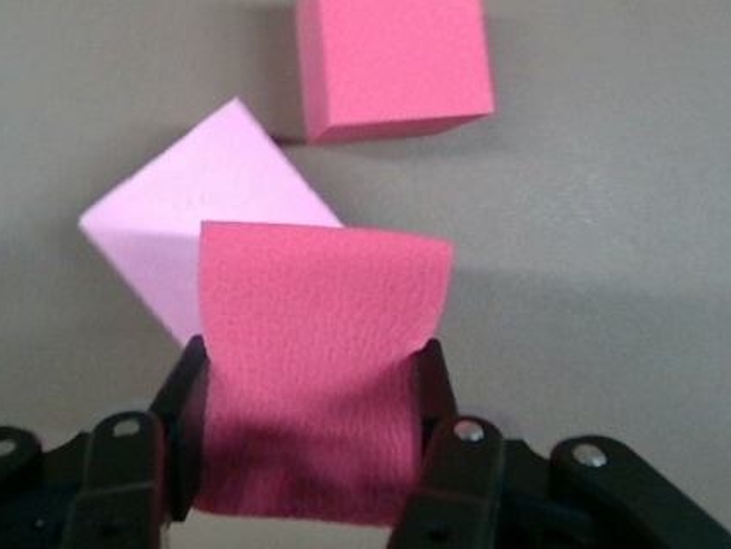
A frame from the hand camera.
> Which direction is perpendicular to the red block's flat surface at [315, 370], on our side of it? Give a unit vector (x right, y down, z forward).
(0.05, -0.12, -0.99)
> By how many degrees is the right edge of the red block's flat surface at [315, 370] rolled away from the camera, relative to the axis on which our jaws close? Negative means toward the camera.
2
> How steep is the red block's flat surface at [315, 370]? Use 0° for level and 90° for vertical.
13 degrees
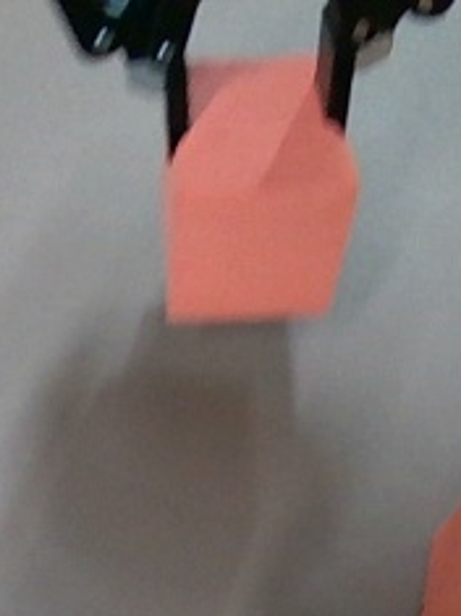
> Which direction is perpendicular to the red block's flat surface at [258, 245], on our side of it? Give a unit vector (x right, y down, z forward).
(0.10, 0.77, -0.63)
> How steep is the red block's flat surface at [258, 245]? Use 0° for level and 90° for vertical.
87 degrees
